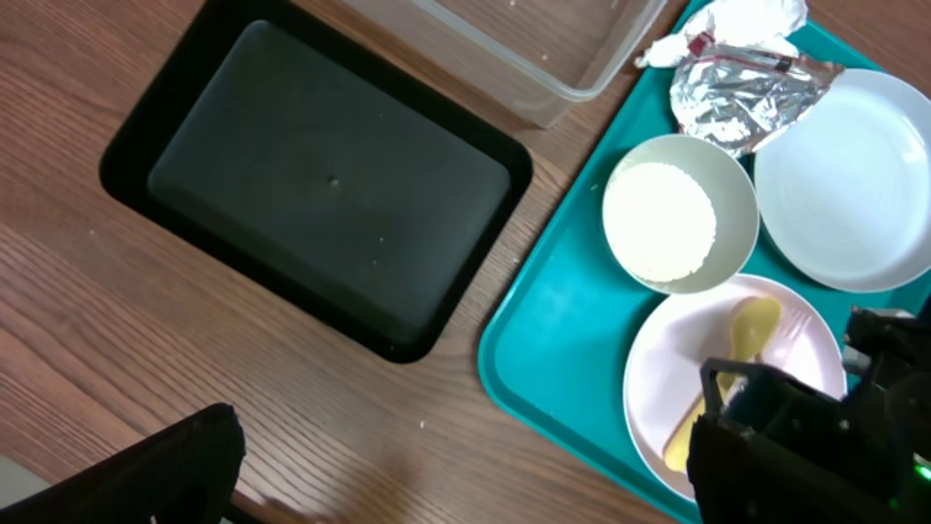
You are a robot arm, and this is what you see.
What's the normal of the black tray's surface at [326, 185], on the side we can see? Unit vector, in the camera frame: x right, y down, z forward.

(0.06, -0.04, -1.00)

